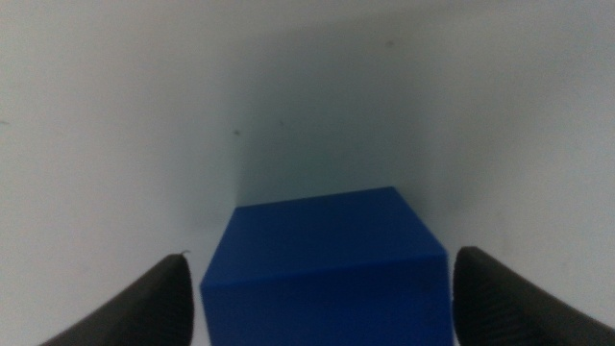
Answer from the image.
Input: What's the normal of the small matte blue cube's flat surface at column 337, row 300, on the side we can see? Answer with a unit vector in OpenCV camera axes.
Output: [0.03, 0.16, -0.99]
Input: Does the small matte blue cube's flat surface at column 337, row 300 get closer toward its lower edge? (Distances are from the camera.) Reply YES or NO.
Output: NO
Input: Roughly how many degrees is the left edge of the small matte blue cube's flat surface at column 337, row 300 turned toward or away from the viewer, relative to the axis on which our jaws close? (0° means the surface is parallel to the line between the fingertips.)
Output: 2° toward the viewer
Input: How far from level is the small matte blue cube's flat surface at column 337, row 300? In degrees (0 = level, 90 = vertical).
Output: 1°
